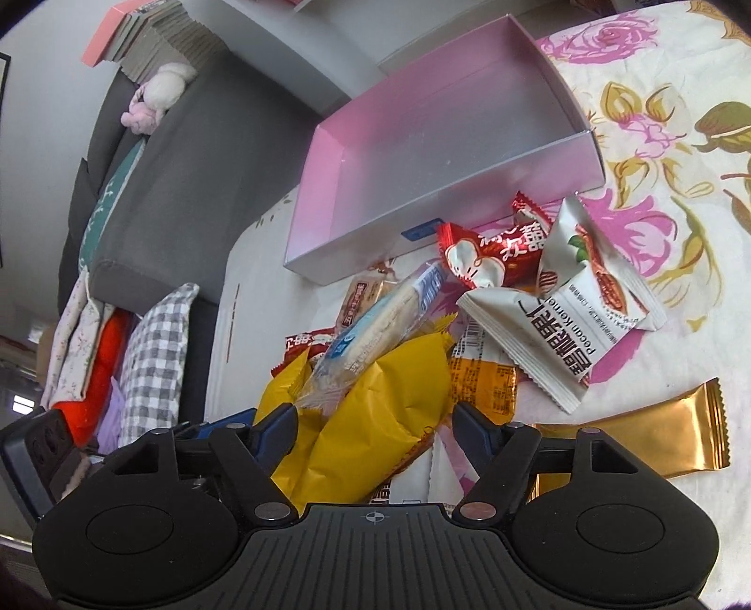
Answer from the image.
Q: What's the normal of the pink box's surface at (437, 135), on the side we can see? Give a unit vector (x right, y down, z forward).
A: [-0.65, -0.32, -0.69]
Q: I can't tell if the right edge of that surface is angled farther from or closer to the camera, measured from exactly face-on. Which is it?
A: closer
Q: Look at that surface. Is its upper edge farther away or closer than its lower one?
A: farther away
